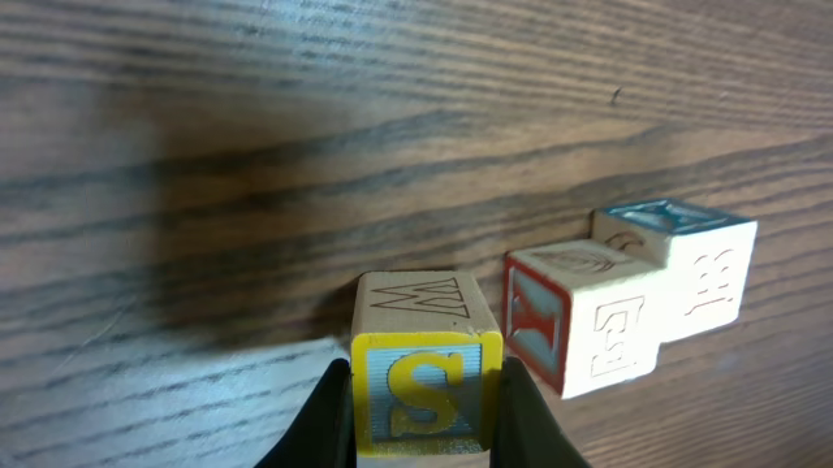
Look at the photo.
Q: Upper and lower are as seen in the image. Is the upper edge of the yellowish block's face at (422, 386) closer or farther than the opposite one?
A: closer
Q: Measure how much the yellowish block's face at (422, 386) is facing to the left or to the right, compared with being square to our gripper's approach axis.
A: 3° right
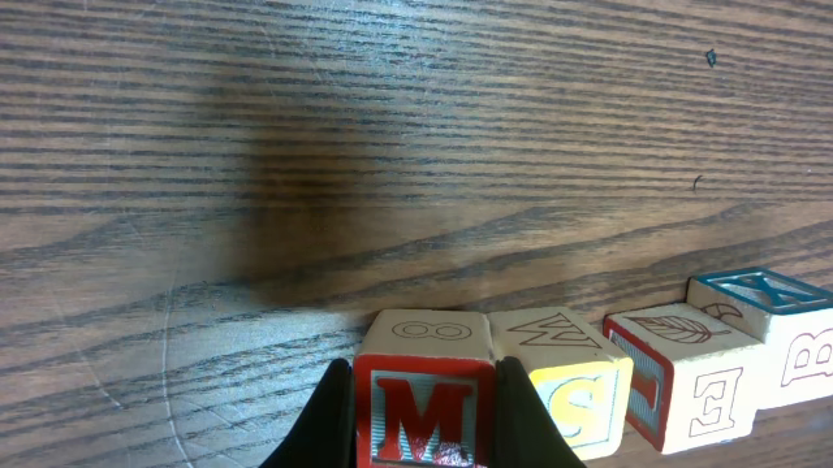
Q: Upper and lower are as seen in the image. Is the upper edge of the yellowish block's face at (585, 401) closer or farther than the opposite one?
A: closer
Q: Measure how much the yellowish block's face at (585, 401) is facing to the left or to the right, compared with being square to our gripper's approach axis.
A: 11° right
